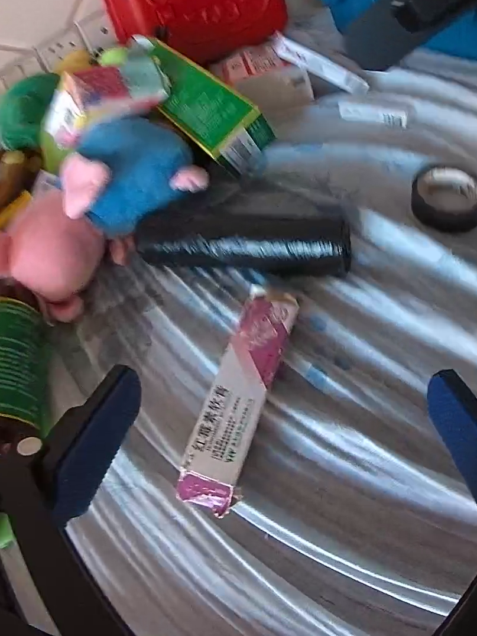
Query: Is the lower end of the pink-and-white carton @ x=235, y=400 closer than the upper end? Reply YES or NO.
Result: YES
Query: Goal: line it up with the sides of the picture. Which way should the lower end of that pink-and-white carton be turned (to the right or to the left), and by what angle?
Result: Turn it 20° right.
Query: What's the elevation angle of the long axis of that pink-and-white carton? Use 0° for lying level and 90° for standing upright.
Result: 2°.
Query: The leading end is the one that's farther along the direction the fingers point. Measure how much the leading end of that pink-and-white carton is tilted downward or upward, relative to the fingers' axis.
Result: 42° up.
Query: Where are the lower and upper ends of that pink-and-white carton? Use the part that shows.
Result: x=195, y=508 and x=276, y=290
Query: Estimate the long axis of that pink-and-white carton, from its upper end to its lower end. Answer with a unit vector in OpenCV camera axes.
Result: x=-0.35, y=0.86, z=-0.37
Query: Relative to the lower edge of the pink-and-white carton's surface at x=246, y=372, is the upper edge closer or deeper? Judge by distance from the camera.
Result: Deeper.
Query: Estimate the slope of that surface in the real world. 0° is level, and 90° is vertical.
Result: 12°.
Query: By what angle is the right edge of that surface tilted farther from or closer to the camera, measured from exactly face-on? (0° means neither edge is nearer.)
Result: 8° closer.
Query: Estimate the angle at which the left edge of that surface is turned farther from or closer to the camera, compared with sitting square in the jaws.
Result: 4° farther.
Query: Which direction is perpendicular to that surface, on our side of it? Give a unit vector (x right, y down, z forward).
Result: x=-0.15, y=-0.42, z=-0.89
